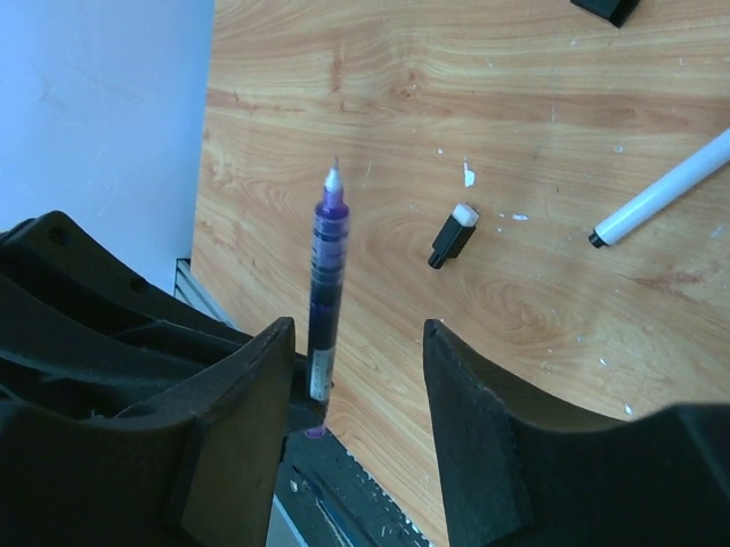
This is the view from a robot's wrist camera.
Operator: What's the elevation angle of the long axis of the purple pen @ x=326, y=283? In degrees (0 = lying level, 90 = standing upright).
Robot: 17 degrees
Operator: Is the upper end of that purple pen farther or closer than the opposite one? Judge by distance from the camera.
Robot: Closer
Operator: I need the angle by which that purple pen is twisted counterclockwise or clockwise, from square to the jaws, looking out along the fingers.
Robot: Clockwise by 6 degrees
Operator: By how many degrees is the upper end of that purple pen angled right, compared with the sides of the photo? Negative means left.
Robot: 5
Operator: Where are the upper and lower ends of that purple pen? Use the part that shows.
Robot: x=337, y=156 and x=316, y=411
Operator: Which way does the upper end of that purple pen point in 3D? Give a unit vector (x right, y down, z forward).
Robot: x=0.12, y=-0.74, z=-0.66
